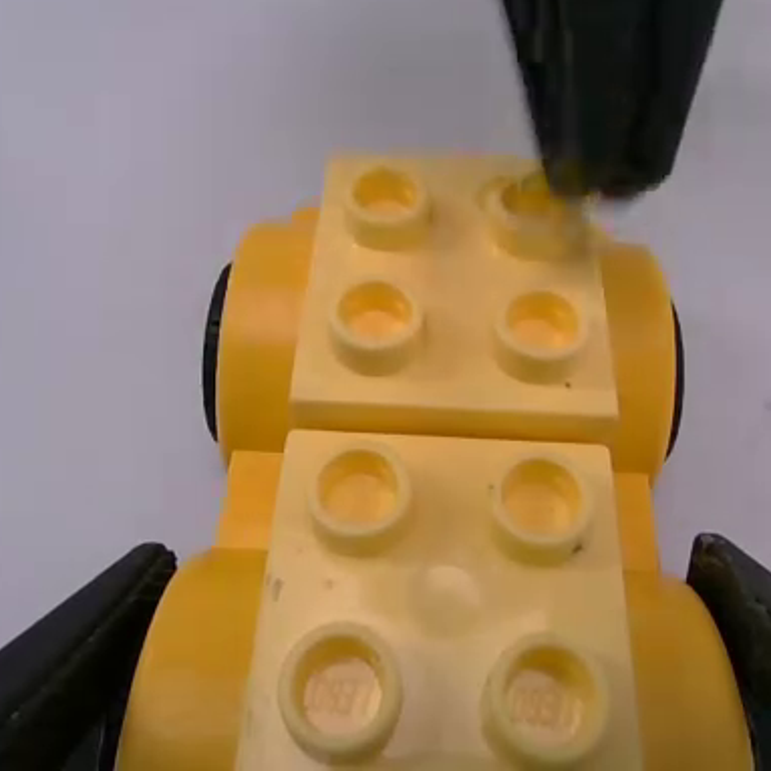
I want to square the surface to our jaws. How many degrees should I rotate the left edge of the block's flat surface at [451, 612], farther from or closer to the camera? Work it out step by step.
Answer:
Normal (right, down, forward): (-0.01, -0.44, -0.90)
Line between the fingertips: (1.00, -0.01, -0.06)
Result: turn it farther from the camera by 3°
